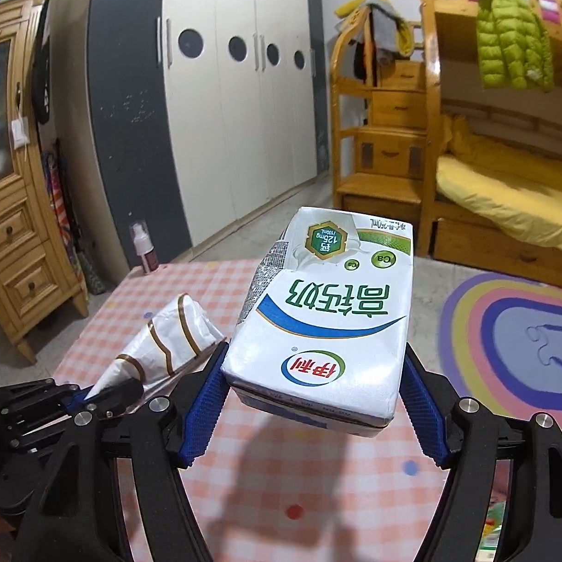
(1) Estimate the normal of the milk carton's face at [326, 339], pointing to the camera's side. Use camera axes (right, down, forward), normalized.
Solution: [-0.13, -0.68, -0.72]
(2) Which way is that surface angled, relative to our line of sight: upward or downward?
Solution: up
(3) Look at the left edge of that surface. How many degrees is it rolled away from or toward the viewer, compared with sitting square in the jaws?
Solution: away by 3°
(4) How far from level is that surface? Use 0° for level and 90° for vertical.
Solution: 14°
